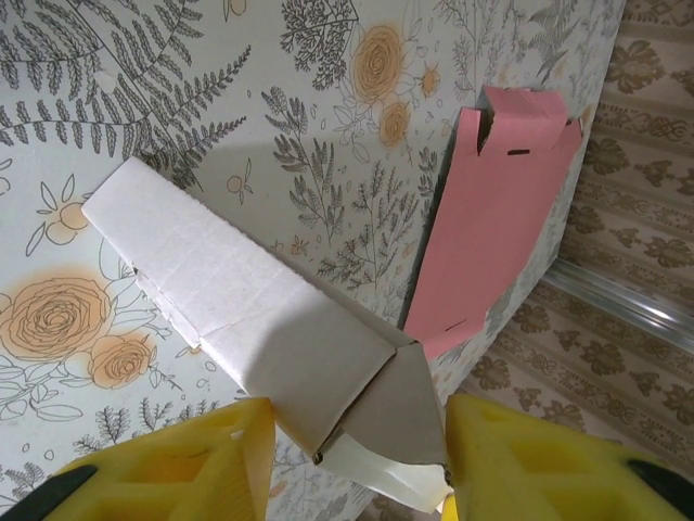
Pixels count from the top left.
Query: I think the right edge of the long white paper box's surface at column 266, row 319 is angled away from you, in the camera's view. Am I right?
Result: Nope.
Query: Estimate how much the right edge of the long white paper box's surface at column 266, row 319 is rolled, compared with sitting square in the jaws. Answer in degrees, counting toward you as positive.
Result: 20
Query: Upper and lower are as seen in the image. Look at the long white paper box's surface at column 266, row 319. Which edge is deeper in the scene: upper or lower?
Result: Upper.
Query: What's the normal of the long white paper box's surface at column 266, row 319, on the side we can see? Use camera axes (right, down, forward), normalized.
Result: x=-0.36, y=-0.42, z=-0.83
